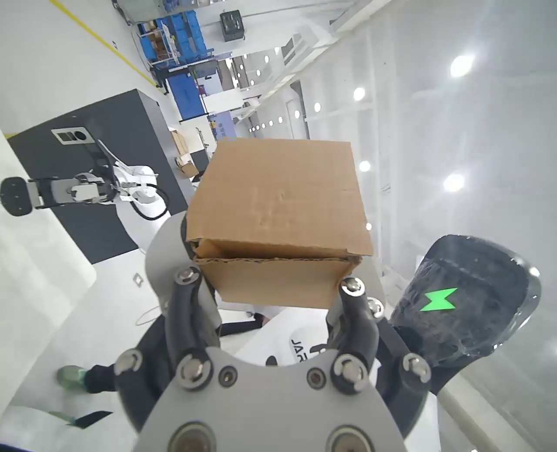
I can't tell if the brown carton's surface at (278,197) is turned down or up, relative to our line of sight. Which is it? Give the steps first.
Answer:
Normal (right, down, forward): (0.02, -0.60, -0.80)
Result: Up.
